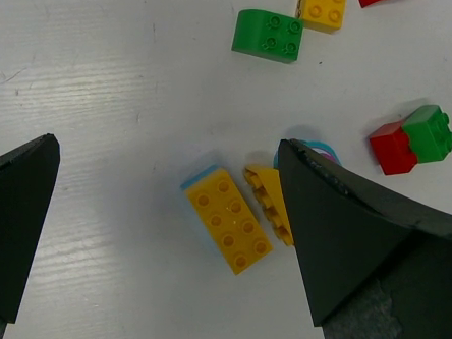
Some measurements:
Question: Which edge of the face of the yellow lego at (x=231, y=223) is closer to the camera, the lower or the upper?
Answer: Upper

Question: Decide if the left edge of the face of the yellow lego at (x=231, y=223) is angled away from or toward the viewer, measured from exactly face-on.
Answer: Toward

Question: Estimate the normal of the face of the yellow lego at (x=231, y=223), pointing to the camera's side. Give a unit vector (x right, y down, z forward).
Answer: (0.27, 0.11, -0.96)

